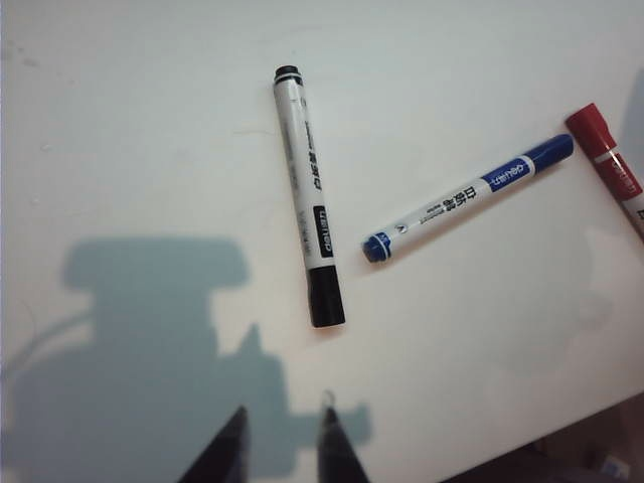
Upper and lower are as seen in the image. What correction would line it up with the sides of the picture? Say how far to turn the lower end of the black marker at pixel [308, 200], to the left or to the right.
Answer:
turn it left by 10 degrees
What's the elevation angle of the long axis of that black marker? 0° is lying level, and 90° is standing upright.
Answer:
1 degree
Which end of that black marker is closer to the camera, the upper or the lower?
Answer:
lower
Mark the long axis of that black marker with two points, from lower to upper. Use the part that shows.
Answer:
[331, 325] and [284, 66]
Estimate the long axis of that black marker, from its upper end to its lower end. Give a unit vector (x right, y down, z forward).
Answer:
[0.18, 0.97, -0.16]
